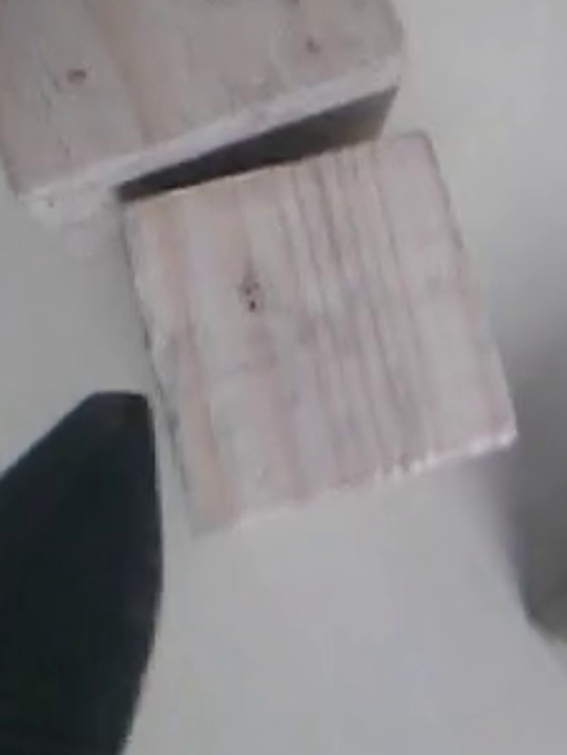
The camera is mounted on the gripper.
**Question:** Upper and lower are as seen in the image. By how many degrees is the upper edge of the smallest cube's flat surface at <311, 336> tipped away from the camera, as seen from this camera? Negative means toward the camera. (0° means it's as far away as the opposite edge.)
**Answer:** 4

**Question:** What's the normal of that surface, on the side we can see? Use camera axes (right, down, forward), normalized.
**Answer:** [-0.01, -0.04, -1.00]

